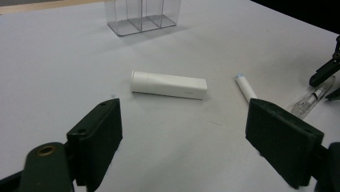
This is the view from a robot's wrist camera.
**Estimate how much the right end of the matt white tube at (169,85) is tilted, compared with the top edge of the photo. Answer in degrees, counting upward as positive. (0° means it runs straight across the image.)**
-7

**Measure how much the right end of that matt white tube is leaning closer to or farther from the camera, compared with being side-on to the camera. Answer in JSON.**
{"direction": "farther", "degrees": 5}

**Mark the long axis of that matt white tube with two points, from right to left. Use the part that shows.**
(207,90) and (130,81)

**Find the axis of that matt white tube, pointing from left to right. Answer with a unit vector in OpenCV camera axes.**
[0.99, 0.11, 0.10]

